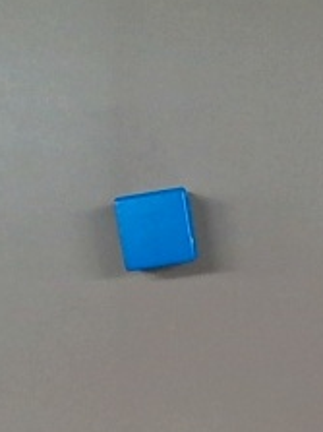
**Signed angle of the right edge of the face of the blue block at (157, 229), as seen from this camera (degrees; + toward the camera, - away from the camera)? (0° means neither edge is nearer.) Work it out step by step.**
Normal (right, down, forward): [-0.21, 0.02, -0.98]
Result: 13

